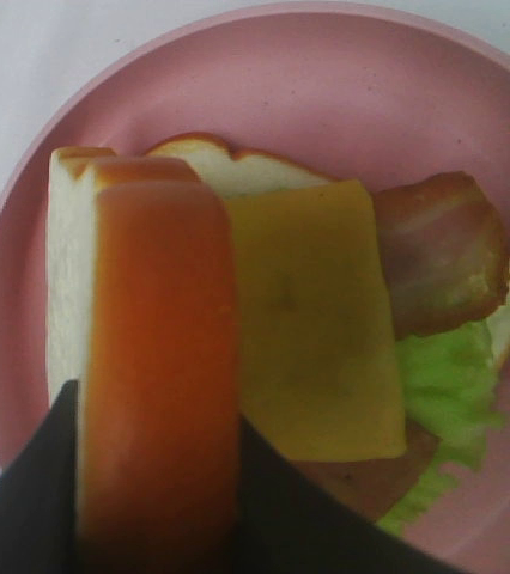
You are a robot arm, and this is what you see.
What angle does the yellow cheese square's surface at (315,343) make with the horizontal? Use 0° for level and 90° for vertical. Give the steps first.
Normal (right, down, forward): [-0.03, 0.08, -1.00]
Up: [-0.07, 0.06, -1.00]
Result: 2 degrees.
